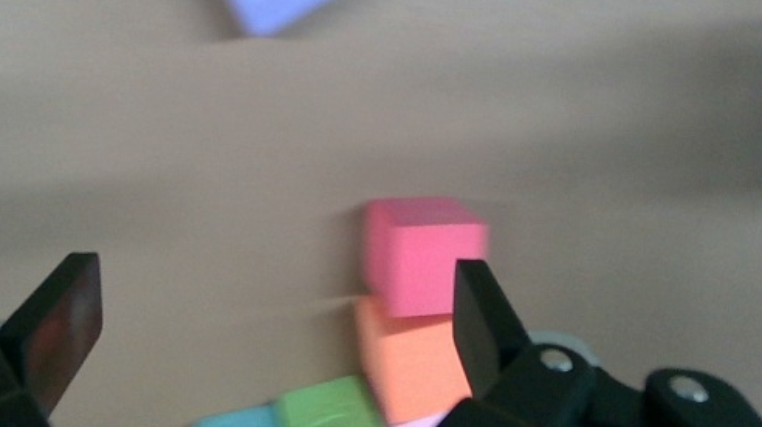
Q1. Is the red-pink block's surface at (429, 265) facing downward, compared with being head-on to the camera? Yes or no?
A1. Yes.

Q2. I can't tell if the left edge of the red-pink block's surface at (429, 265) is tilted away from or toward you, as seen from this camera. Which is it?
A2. Toward.

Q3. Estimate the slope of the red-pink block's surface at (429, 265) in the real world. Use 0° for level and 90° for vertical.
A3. 1 degree.

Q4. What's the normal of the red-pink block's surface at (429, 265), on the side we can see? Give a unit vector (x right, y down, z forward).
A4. [0.26, 0.32, -0.91]

